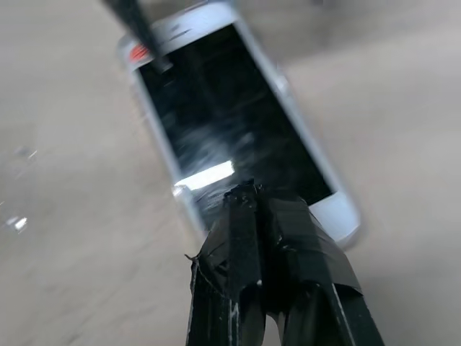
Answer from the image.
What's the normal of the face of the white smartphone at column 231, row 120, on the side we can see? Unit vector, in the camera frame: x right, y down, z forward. (0.02, -0.27, -0.96)
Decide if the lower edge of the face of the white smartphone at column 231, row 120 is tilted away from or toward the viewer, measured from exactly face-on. toward
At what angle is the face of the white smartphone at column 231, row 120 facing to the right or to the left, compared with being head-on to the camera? right by 1°
